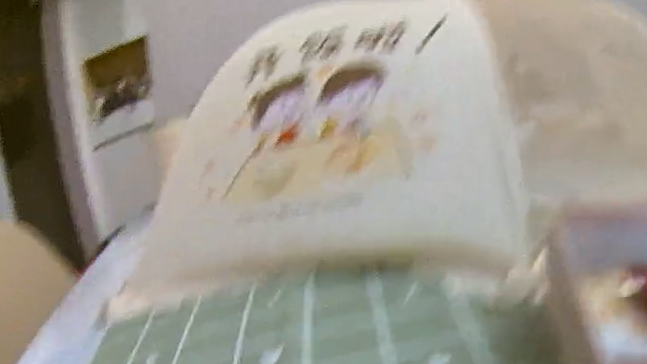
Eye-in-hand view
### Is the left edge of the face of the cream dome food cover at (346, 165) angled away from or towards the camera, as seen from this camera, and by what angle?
28 deg away from the camera

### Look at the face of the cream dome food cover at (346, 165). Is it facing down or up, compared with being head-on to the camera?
up

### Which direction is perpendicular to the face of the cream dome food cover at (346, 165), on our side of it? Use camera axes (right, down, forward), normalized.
[-0.47, -0.31, -0.83]

